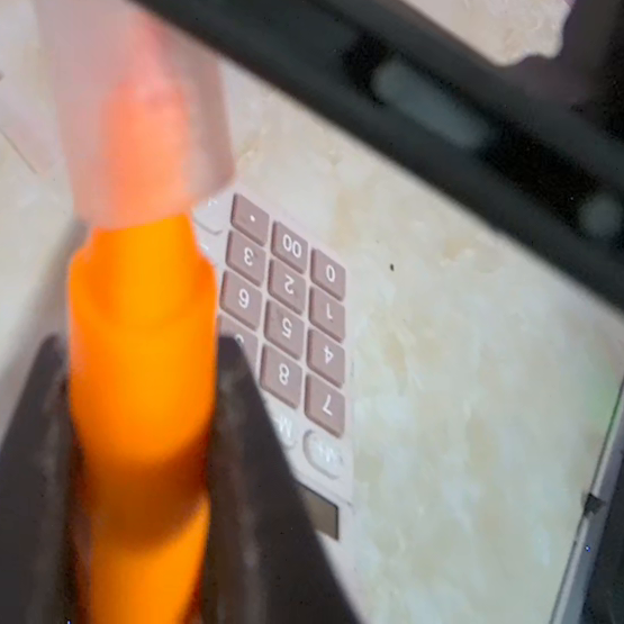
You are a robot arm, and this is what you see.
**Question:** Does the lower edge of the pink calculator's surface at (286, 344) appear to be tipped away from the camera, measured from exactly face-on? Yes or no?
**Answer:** no

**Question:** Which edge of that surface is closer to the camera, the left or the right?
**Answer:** the left edge

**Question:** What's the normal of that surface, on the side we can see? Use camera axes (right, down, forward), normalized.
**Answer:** x=0.70, y=-0.31, z=-0.64

